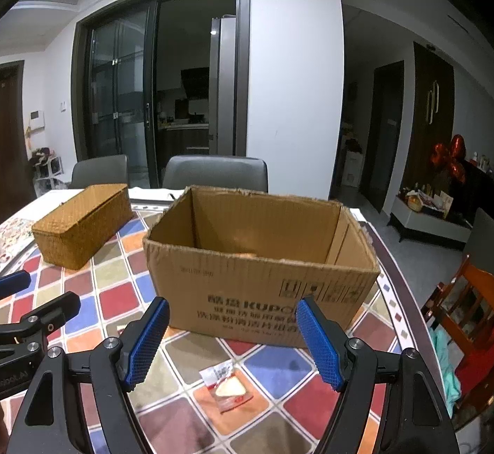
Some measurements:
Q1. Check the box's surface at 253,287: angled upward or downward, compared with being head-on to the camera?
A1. down

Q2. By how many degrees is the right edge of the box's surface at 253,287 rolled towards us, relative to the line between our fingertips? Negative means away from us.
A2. 11

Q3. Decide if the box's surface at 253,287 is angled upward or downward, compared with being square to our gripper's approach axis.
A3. down

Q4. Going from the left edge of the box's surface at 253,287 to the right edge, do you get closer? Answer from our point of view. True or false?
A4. true

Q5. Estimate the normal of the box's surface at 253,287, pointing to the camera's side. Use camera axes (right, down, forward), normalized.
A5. [-0.14, 0.51, -0.85]

